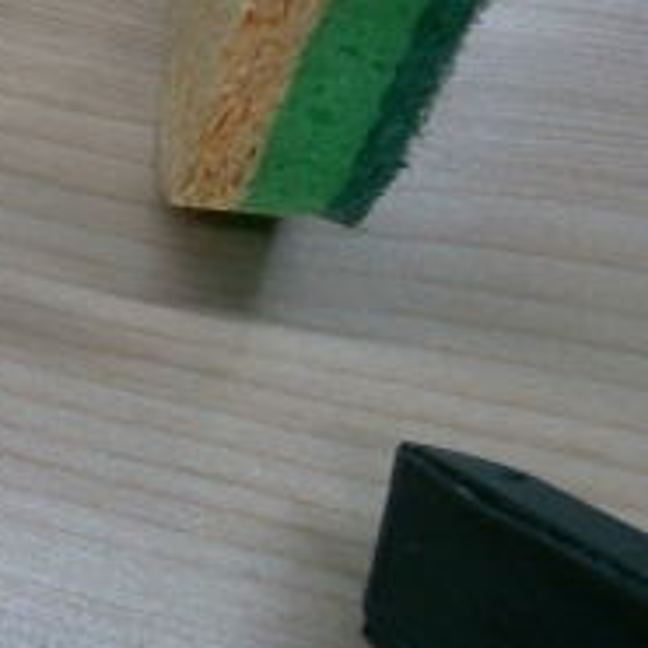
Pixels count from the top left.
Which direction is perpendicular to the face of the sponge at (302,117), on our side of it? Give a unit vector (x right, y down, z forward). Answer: (0.15, 0.60, -0.79)
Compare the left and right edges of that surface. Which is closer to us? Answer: Left
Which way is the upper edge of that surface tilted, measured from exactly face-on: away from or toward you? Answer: Toward
